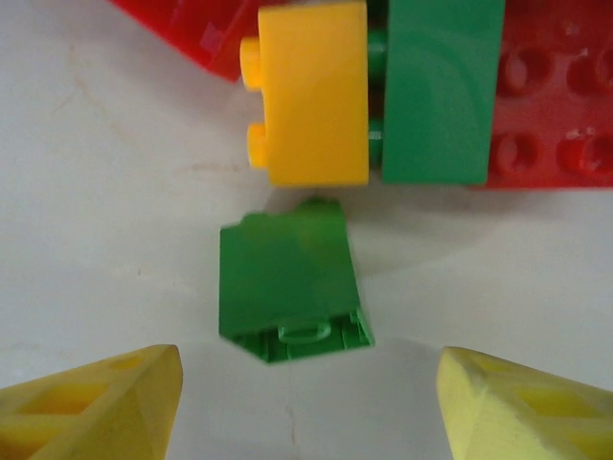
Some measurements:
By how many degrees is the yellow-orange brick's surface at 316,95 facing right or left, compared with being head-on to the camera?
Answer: 4 deg left
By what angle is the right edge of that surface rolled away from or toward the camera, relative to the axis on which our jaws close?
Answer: 5 deg toward the camera
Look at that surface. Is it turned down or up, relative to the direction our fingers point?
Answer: Up
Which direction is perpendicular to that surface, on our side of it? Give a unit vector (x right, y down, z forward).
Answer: [-0.09, 0.25, -0.96]
